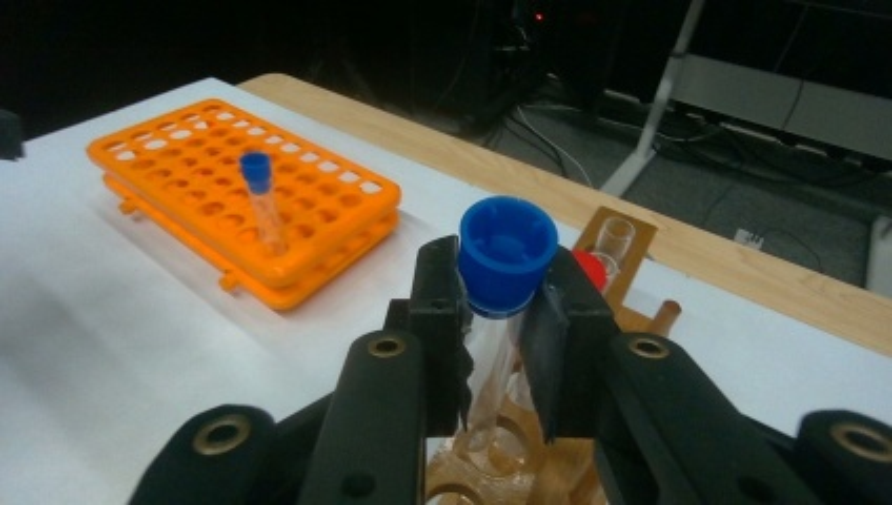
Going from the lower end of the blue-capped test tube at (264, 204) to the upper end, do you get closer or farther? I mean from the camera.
closer
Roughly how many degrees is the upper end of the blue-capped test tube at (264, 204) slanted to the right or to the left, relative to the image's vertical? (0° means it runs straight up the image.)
13° left
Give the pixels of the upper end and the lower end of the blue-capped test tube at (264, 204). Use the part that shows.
(252, 152) and (276, 255)
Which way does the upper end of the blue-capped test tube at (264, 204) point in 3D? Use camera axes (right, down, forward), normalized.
[0.09, -0.72, -0.69]
